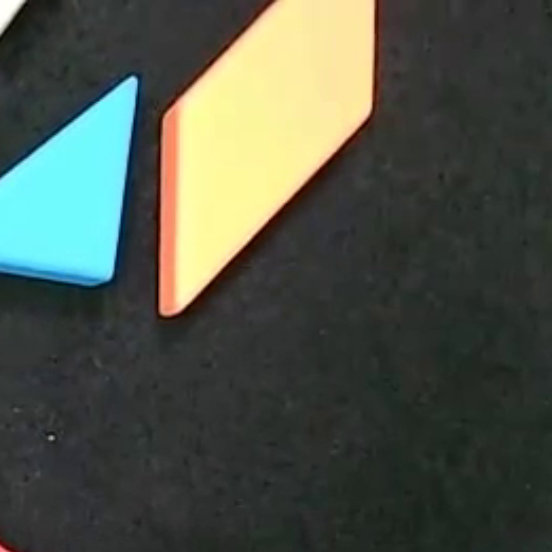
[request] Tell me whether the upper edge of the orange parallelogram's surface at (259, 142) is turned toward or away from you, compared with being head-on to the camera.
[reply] Away
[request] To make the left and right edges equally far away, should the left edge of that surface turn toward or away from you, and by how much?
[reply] Turn it 28° away from me
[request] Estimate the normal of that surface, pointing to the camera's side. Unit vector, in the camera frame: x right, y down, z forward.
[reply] [0.48, -0.09, -0.87]
